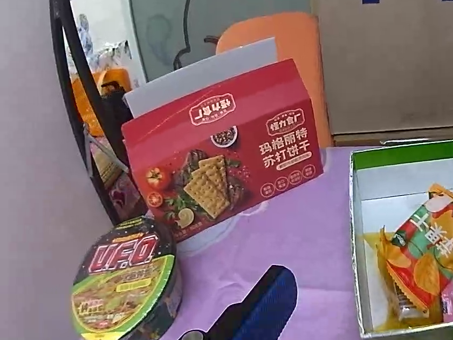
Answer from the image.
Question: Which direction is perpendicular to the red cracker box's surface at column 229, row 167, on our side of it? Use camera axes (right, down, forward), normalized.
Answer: [0.18, 0.44, -0.88]

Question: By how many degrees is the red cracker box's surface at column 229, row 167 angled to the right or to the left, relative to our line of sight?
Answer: 12° to the right

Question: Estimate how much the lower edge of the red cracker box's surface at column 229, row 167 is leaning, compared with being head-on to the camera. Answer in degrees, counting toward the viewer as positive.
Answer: -26

